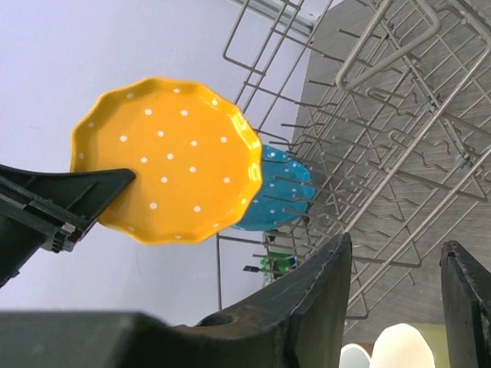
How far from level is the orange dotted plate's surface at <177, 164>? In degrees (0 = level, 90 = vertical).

73°.

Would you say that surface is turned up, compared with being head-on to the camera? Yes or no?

Yes.

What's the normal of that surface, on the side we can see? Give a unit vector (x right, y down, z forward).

(0.06, -0.17, -0.98)

